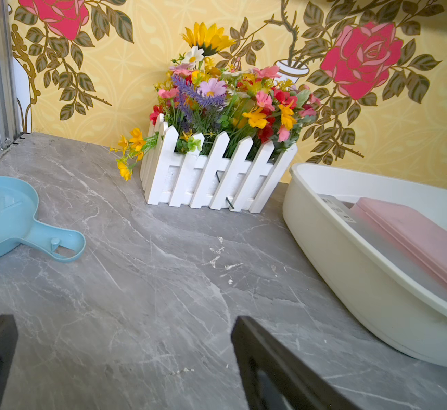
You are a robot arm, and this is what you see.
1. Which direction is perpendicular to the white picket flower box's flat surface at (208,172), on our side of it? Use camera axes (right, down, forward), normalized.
(0.39, 0.64, -0.67)
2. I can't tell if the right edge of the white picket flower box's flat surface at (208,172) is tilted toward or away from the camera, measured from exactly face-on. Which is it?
away from the camera
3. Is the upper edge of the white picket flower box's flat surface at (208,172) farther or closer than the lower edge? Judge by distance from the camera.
closer
